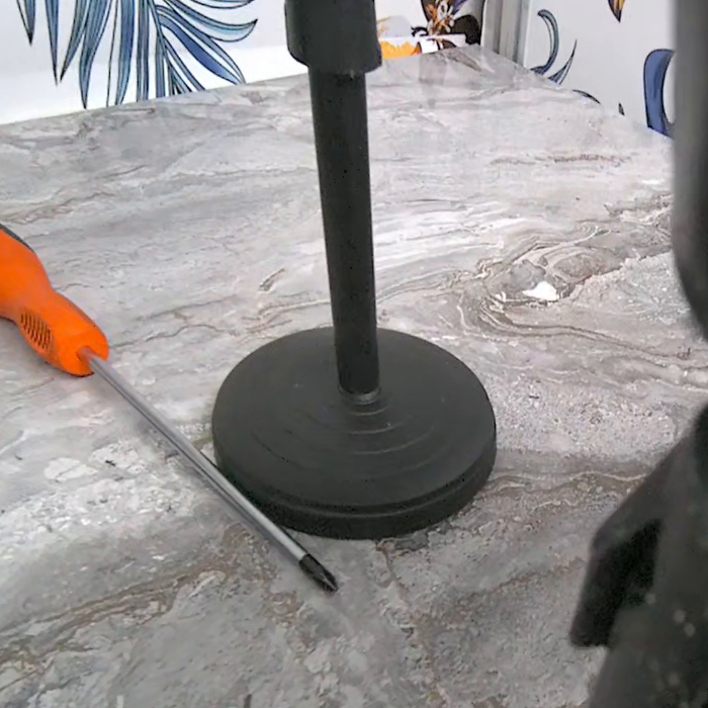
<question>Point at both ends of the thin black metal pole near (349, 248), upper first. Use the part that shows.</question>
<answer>(334, 72) and (362, 400)</answer>
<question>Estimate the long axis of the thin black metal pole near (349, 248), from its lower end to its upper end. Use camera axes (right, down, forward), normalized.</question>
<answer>(-0.04, -0.80, -0.59)</answer>
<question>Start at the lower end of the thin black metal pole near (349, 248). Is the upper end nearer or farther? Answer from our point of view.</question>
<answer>nearer</answer>
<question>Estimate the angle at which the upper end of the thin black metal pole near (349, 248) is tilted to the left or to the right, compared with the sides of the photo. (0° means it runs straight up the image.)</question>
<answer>5 degrees left</answer>
